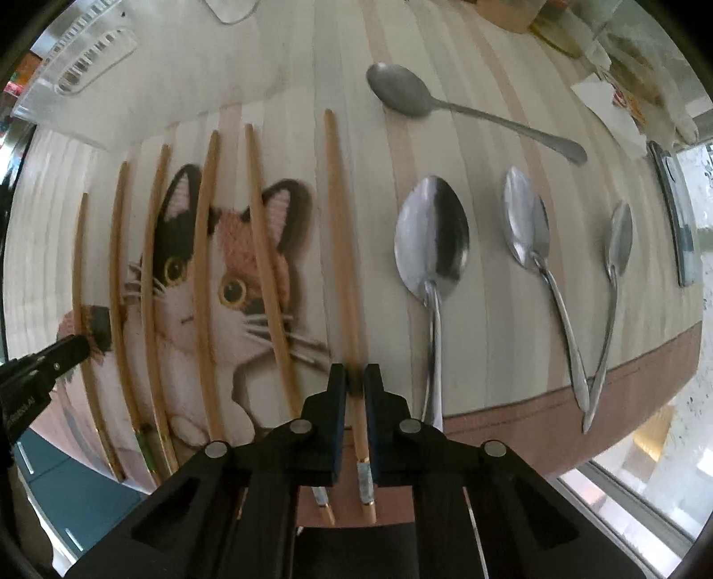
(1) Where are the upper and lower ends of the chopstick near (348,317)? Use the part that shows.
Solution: (331,109) and (370,524)
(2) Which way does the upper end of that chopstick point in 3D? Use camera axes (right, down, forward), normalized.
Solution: [-0.09, -0.99, 0.04]
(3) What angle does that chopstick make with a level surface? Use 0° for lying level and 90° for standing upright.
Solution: 1°
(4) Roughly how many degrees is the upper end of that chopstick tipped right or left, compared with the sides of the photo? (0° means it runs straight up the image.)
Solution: 5° left
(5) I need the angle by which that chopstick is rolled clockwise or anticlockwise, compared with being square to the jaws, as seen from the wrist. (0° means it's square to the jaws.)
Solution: 6° anticlockwise
